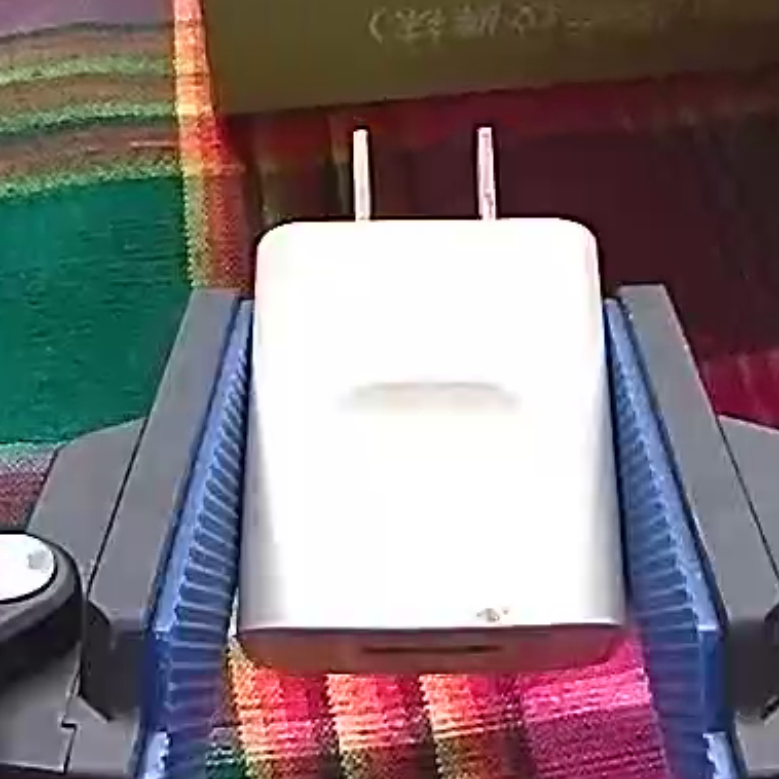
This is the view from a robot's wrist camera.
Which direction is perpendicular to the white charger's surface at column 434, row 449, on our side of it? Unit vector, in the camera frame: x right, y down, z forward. [-0.04, -0.32, -0.95]
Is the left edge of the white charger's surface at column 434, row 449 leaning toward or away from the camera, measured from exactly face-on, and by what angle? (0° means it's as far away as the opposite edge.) 0°
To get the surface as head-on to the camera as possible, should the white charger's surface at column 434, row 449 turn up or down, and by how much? turn it 16° down
